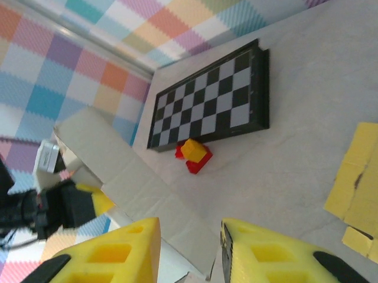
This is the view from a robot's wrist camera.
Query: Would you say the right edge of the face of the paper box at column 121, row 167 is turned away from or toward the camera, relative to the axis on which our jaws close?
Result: Away.
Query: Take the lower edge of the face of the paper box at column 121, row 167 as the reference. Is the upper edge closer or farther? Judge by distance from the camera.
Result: Farther.
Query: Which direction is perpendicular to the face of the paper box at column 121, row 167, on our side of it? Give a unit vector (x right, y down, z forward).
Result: x=0.36, y=-0.30, z=-0.88
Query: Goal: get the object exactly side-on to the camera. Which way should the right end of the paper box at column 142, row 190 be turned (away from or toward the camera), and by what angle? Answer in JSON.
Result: {"turn": "toward", "degrees": 5}
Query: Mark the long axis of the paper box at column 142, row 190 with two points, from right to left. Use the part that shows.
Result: column 219, row 263 and column 66, row 117
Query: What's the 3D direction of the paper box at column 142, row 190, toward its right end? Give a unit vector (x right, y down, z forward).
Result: x=0.71, y=0.70, z=0.07
